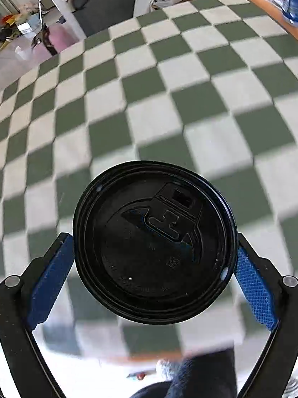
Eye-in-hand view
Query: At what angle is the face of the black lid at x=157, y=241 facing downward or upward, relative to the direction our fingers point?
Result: Up by 30°.
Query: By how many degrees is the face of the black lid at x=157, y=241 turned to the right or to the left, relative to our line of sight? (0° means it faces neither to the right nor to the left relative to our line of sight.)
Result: Left by 5°.
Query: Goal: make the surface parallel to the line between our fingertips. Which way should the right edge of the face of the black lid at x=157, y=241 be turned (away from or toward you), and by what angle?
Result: Turn it away from me by 7°.
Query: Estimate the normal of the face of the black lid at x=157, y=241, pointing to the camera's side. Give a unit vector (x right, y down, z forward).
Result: [-0.13, -0.16, -0.98]
